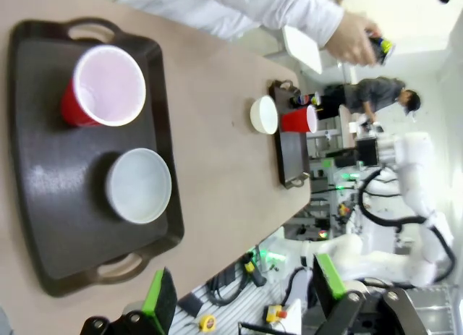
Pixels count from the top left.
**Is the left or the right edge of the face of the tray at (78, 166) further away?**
Right

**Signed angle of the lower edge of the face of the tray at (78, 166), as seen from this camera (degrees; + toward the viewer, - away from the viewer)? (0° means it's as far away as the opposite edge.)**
3

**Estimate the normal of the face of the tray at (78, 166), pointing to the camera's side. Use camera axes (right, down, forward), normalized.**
x=0.82, y=-0.04, z=-0.57

